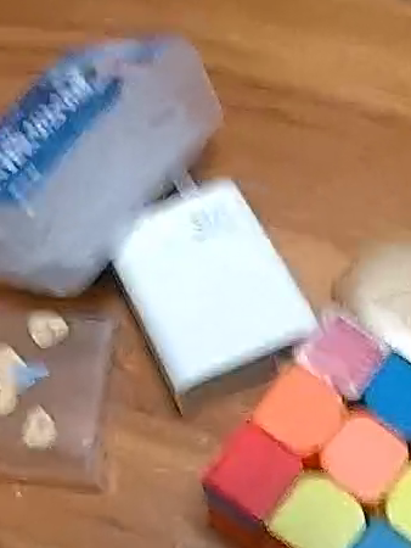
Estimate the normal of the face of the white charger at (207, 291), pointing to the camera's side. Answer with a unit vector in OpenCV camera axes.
[-0.03, -0.47, -0.88]
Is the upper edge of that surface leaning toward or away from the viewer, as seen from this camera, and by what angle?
26 deg away from the viewer.
